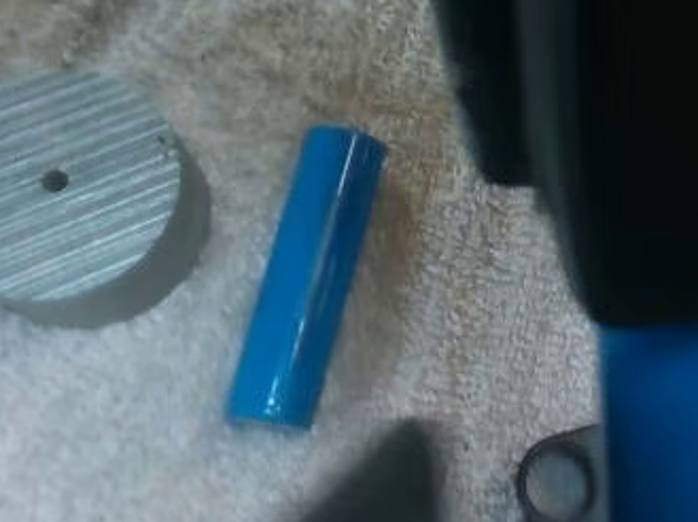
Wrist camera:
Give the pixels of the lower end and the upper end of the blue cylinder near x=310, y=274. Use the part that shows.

x=269, y=426 and x=349, y=128

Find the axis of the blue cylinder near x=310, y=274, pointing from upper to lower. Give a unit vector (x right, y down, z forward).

(-0.22, 0.95, -0.21)

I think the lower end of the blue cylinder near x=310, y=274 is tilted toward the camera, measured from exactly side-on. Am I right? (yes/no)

Yes.

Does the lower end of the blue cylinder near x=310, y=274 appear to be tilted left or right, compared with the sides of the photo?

Left.

